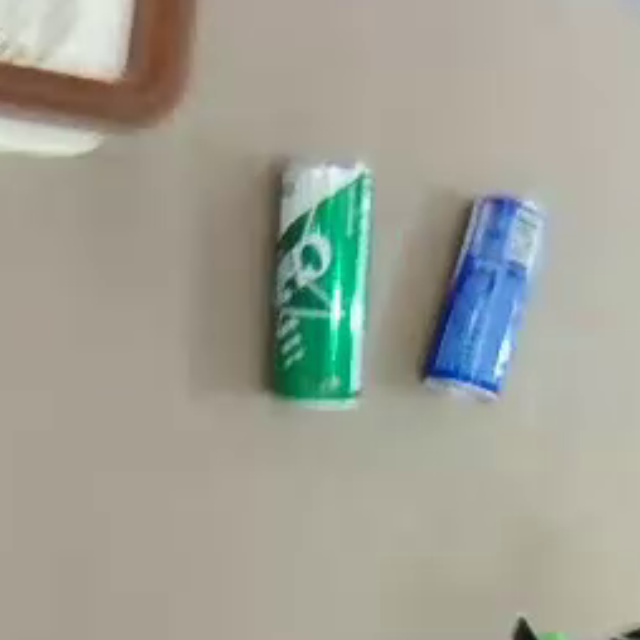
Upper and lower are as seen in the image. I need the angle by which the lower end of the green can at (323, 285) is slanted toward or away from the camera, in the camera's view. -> 0°
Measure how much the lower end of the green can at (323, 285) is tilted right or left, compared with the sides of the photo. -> left by 3°
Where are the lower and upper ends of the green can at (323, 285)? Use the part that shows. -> (316, 406) and (329, 163)
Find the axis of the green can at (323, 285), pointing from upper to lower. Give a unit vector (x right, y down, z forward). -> x=-0.06, y=1.00, z=0.04
